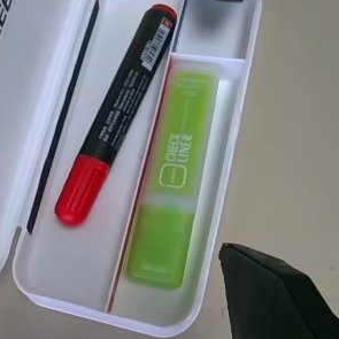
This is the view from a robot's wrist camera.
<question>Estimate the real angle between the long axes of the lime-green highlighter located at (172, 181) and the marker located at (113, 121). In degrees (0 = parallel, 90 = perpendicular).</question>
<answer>9°</answer>
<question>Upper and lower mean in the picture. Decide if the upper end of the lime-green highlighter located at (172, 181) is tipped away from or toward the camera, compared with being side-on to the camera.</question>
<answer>away from the camera</answer>
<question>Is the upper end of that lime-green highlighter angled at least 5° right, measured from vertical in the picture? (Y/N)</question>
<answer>Y</answer>
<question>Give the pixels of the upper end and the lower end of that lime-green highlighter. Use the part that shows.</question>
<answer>(198, 70) and (148, 285)</answer>
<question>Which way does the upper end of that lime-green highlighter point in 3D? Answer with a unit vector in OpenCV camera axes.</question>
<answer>(0.20, -0.91, 0.37)</answer>
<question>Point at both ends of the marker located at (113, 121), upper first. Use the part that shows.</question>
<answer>(166, 5) and (65, 224)</answer>
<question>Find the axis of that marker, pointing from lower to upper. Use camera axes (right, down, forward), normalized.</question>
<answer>(0.35, -0.86, 0.36)</answer>
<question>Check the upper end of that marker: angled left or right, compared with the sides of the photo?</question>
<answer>right</answer>
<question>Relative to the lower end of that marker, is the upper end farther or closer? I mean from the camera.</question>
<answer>farther</answer>
